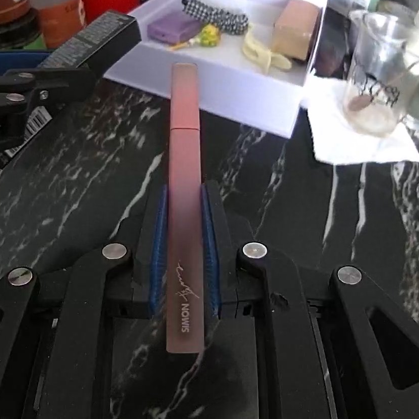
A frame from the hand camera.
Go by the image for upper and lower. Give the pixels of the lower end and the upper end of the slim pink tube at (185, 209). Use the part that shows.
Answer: (186, 352) and (184, 63)
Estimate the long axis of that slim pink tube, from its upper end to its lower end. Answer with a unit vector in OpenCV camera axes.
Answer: (0.04, 0.96, -0.27)
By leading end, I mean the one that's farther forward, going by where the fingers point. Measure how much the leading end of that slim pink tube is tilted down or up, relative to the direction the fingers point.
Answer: Up by 40°.
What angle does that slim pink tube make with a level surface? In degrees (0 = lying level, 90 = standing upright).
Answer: 14°.
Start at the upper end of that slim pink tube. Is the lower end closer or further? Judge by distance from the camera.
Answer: Closer.
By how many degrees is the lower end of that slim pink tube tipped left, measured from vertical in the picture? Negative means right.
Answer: 0
